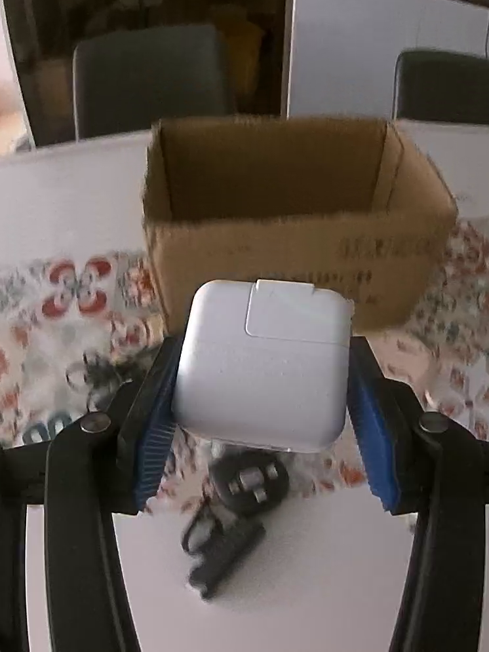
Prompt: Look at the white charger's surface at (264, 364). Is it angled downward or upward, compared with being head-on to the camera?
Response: Up.

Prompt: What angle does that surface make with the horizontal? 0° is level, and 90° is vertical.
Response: 17 degrees.

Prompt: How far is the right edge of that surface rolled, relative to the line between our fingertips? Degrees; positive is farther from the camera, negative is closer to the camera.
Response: -3

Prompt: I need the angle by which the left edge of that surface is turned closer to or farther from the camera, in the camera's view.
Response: Farther by 3 degrees.

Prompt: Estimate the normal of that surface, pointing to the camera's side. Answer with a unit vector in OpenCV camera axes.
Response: x=-0.09, y=-0.32, z=-0.94

